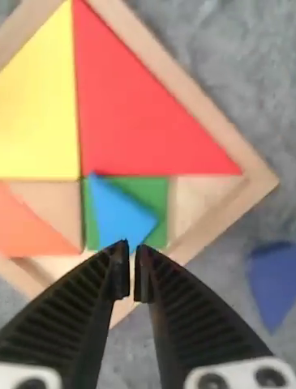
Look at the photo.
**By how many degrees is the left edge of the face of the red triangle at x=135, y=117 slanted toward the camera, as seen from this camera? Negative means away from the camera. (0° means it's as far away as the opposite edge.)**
0

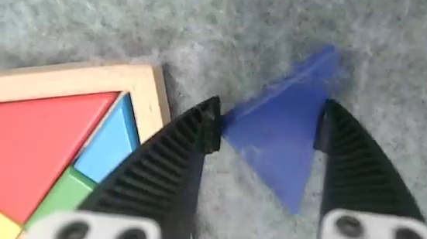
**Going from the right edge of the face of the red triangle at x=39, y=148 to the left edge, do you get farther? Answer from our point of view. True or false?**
True.

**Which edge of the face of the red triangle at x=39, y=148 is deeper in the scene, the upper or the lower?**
Lower.

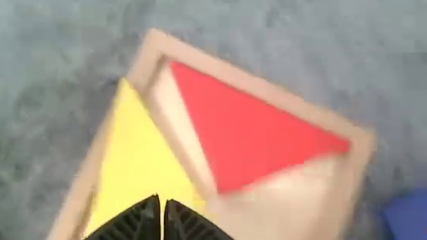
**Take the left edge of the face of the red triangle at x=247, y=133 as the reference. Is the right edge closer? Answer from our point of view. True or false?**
False.

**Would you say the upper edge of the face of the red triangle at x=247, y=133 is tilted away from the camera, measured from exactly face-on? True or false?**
True.

